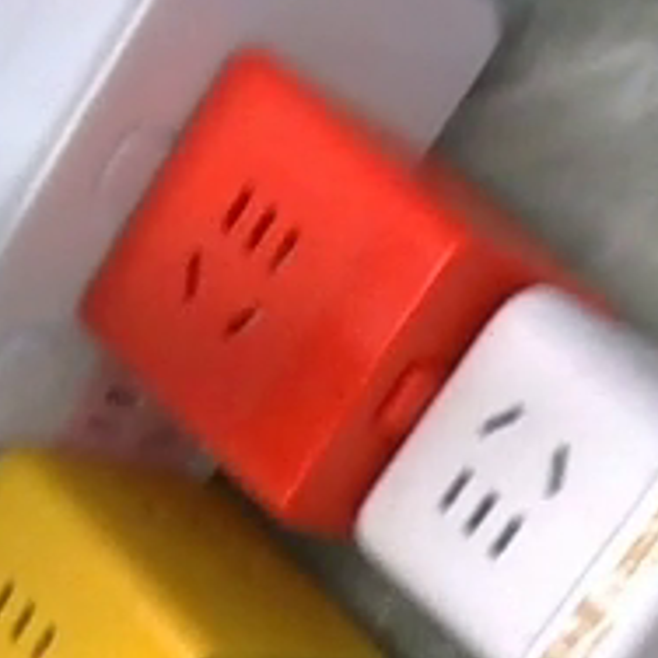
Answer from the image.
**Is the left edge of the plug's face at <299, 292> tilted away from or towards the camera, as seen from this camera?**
away

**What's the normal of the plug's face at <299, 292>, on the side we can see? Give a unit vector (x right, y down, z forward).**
[-0.57, -0.20, -0.80]

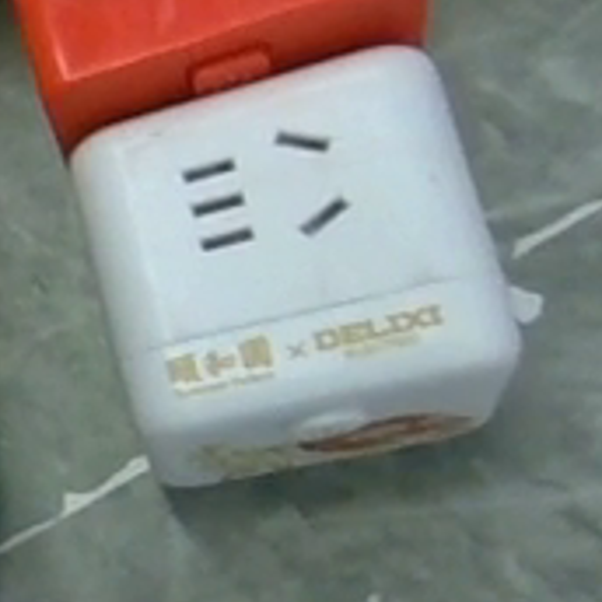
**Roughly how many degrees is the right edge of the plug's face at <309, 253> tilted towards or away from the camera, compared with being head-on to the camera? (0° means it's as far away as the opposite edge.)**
0 deg

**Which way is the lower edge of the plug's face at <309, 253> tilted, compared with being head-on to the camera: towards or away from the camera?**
towards

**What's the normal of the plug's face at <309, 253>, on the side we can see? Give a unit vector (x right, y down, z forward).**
[0.00, -0.28, -0.96]

